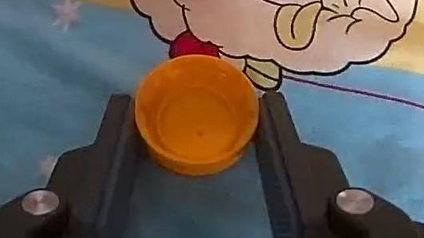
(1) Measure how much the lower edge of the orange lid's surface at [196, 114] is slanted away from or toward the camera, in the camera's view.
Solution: Toward by 6 degrees
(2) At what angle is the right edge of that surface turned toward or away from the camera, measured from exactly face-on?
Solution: Toward by 6 degrees
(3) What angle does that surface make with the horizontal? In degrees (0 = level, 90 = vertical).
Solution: 19 degrees
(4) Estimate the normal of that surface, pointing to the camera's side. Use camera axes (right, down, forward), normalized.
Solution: (-0.08, -0.09, -0.99)
